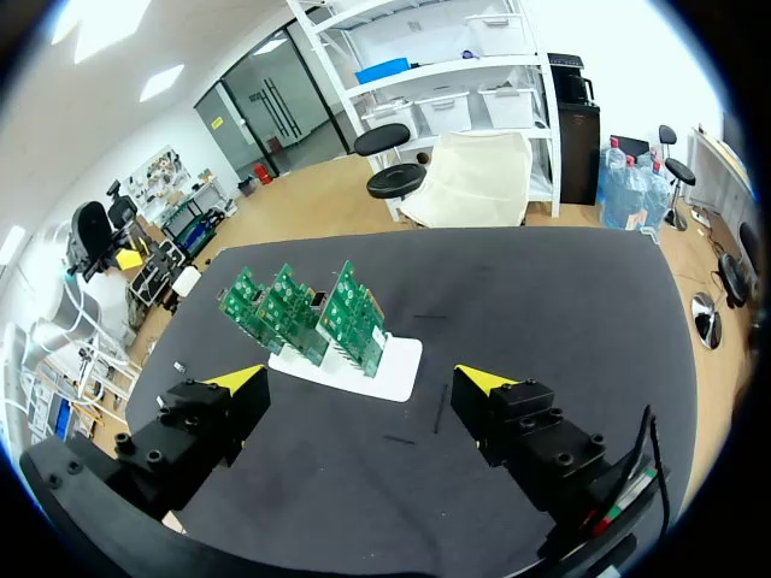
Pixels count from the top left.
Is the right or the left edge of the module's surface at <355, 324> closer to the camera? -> Left
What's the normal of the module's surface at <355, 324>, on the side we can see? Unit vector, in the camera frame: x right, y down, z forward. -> (0.90, 0.05, -0.43)
